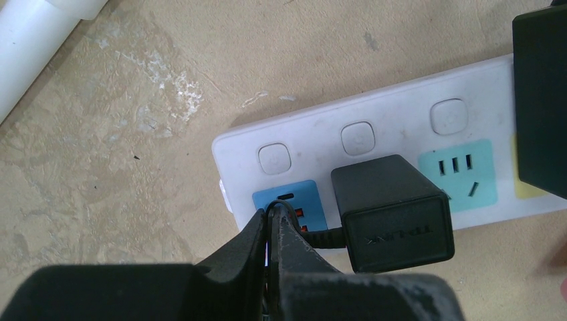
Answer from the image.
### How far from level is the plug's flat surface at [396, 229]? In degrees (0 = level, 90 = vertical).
3 degrees

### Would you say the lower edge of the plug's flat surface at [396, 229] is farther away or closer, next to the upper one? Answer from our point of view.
farther away

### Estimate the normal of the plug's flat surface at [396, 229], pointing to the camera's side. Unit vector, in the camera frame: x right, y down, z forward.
(-0.07, 0.23, -0.97)

